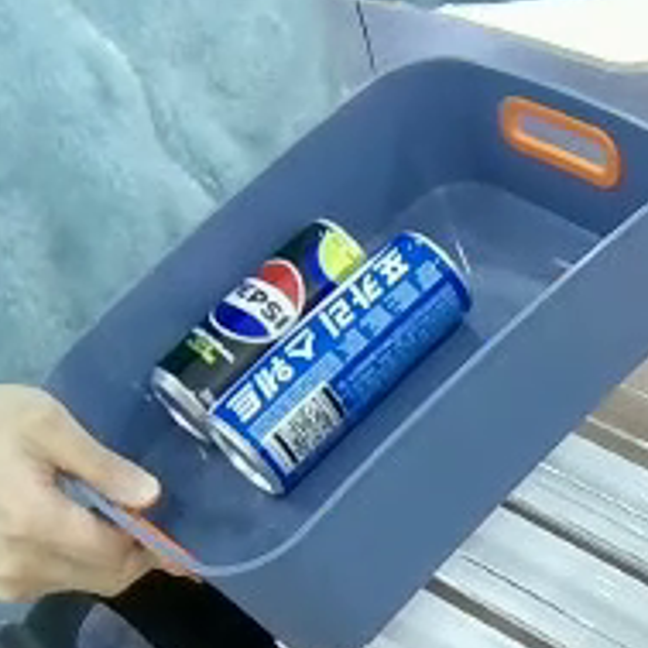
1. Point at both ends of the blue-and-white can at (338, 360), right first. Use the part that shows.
(448, 258) and (233, 466)
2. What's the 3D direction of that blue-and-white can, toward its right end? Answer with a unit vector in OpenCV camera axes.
x=0.69, y=-0.65, z=0.30
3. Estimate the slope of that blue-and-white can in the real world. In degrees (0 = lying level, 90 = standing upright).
2 degrees
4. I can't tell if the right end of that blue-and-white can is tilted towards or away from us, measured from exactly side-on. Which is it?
away
